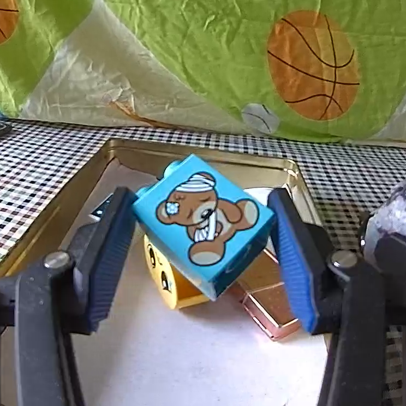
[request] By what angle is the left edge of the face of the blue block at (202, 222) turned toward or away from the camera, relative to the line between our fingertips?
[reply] Away by 5 degrees.
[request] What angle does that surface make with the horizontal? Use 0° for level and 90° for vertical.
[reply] 32 degrees.
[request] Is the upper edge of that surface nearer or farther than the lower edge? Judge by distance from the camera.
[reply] Farther.
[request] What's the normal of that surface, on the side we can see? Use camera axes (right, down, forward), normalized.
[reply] [-0.07, -0.45, -0.89]
